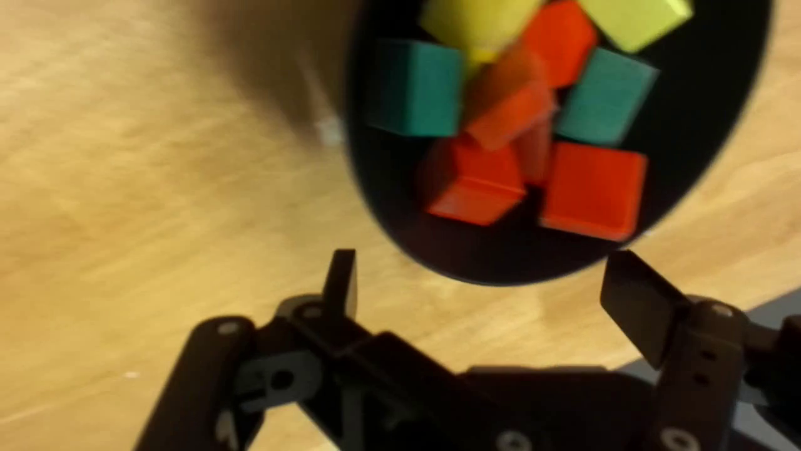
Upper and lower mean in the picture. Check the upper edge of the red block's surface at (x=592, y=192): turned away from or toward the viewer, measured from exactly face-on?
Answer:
away
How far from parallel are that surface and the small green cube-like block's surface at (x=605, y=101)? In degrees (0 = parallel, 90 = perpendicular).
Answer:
44 degrees
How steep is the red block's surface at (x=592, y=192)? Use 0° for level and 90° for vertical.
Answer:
49 degrees
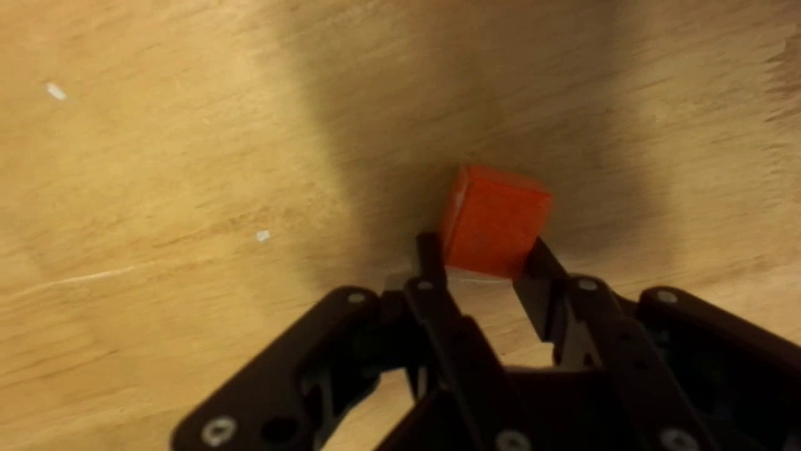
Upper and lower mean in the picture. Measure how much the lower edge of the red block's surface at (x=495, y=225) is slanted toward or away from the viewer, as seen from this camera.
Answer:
24 degrees away
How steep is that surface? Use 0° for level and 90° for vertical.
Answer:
3 degrees
